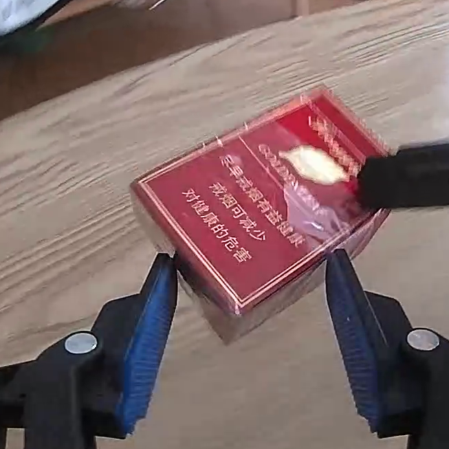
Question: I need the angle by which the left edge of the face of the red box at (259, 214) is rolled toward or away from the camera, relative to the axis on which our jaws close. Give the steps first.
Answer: Normal (right, down, forward): (0.07, -0.51, -0.86)
Line between the fingertips: (1.00, 0.01, -0.04)
Result: 5 deg toward.

